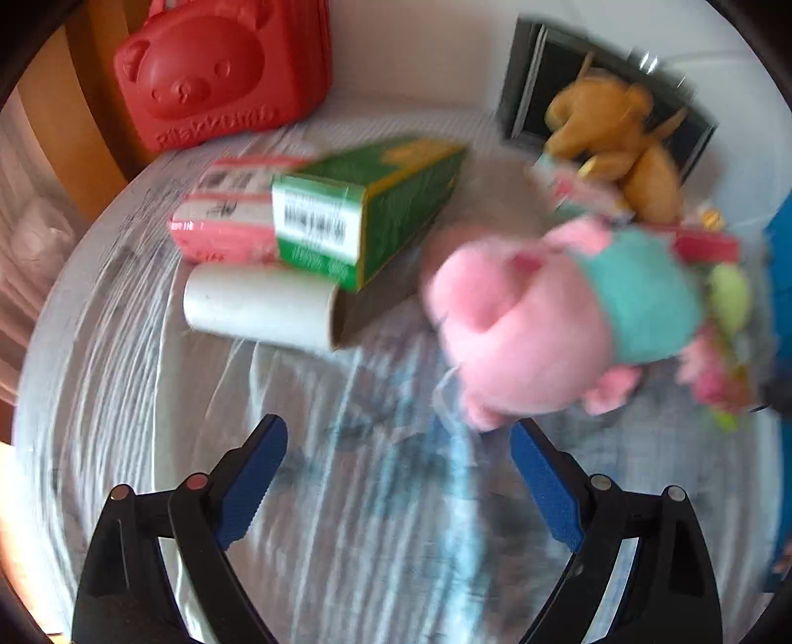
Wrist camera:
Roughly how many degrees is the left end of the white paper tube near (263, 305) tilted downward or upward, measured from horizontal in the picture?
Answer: up by 9 degrees
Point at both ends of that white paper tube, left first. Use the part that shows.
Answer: (184, 292) and (343, 319)
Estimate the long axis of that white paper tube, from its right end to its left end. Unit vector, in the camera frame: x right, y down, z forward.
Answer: [-0.98, -0.17, 0.04]
